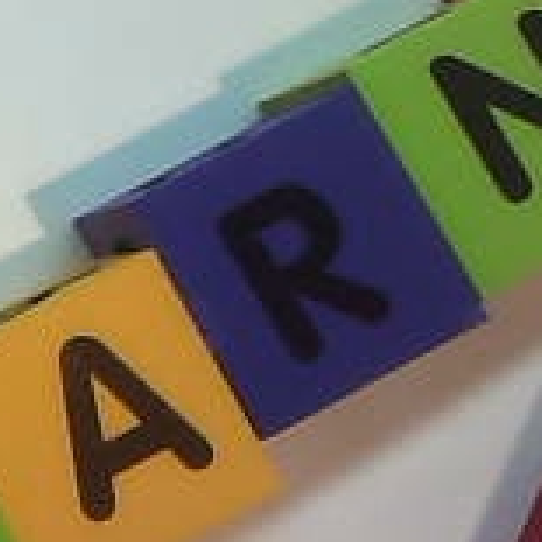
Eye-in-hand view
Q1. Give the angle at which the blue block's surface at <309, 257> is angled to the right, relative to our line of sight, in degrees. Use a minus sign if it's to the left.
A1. 19

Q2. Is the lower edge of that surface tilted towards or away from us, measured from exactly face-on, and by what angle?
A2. 3 degrees towards

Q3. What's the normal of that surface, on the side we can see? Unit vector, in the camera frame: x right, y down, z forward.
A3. [0.30, -0.05, -0.95]

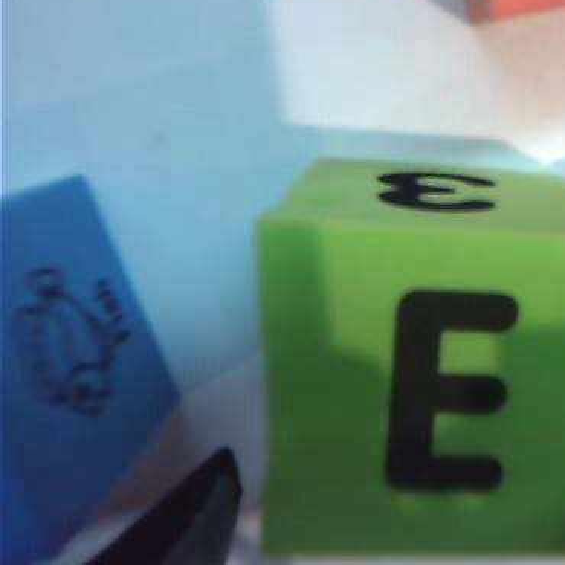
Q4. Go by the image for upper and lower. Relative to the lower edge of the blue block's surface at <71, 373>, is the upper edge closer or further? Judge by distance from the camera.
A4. Further

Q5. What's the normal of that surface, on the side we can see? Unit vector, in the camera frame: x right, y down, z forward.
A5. [0.92, -0.24, -0.29]

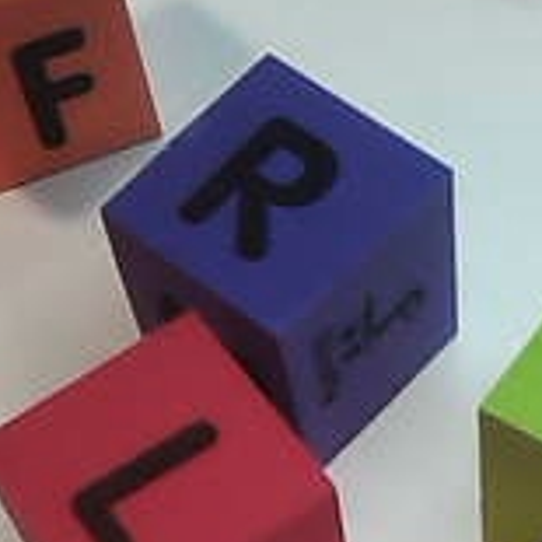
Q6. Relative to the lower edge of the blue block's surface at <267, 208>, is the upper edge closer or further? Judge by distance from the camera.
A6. Further

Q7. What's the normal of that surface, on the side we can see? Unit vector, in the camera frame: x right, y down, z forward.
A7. [-0.14, -0.63, -0.77]

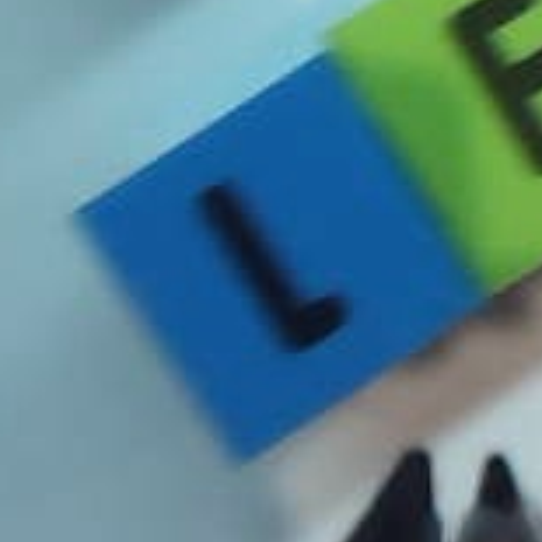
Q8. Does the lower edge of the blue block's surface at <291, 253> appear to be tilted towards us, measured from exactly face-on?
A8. No

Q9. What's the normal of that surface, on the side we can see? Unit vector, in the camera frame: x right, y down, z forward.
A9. [-0.24, 0.26, -0.94]

